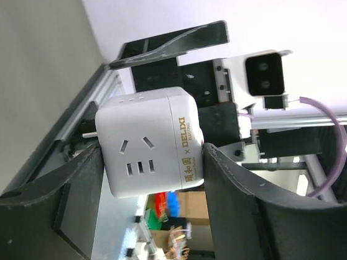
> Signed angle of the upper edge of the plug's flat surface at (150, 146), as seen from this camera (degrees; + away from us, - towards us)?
-16
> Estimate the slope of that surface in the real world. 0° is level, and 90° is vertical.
76°.
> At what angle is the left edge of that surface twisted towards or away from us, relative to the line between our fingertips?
0°.
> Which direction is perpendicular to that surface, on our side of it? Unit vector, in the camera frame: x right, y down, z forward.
(0.08, 0.22, -0.97)
